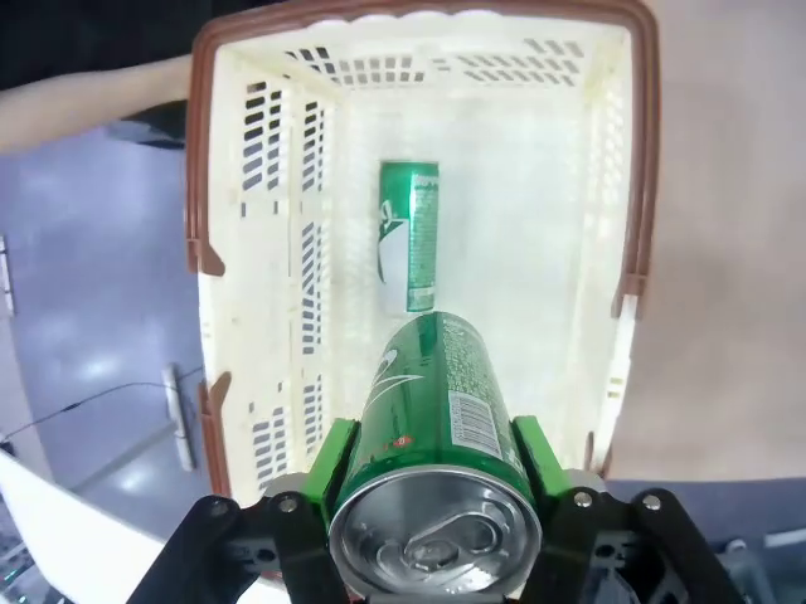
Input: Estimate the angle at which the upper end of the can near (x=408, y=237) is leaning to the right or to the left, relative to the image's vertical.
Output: 0°
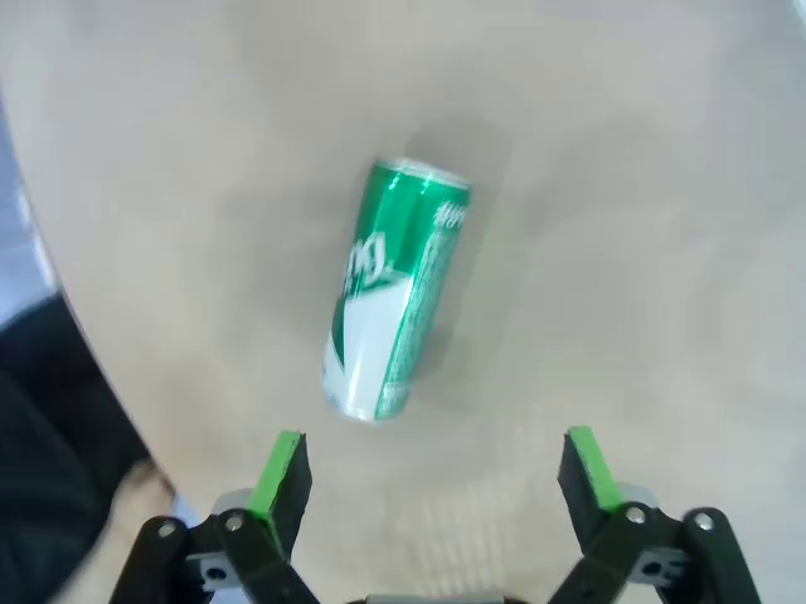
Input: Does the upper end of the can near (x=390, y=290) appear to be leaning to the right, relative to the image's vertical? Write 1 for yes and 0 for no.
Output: 1
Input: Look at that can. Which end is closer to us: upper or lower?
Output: the upper end
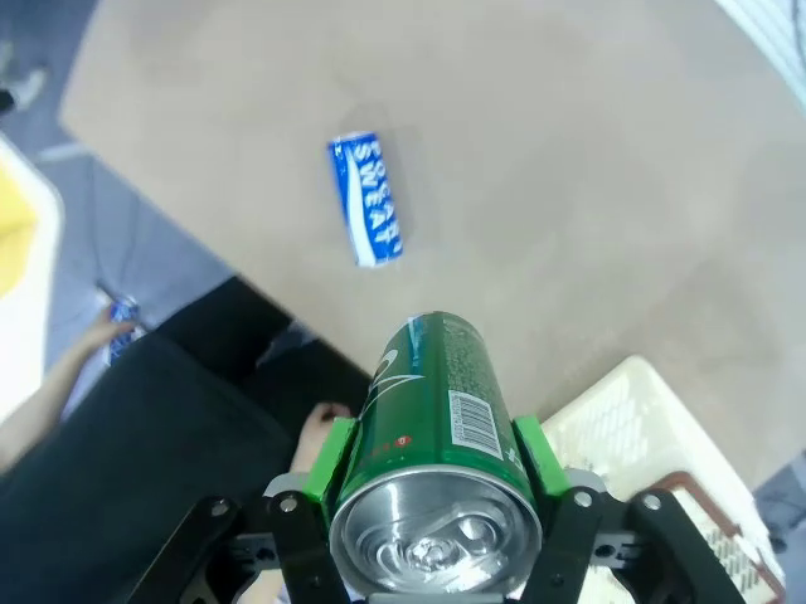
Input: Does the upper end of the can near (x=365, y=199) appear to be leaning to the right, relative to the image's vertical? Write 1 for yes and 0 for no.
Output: 0
